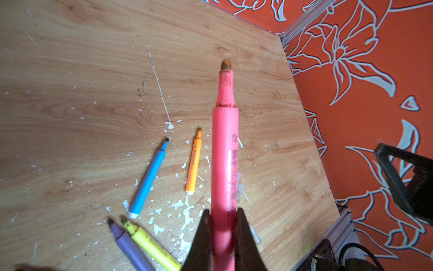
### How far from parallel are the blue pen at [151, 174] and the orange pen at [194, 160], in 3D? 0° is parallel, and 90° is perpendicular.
10 degrees.

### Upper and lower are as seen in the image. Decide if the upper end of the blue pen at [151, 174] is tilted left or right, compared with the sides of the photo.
Right.

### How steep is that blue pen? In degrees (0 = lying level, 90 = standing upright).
0 degrees.

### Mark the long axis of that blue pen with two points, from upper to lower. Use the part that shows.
[167, 138] and [131, 218]

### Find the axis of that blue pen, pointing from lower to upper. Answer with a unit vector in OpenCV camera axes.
(0.27, -0.85, 0.45)

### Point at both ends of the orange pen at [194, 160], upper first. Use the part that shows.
[200, 127] and [189, 195]

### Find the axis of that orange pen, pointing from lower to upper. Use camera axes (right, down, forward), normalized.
(0.11, -0.92, 0.37)

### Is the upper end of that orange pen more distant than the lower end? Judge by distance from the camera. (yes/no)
Yes.

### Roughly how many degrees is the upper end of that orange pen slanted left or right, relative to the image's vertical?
Right by 9 degrees.

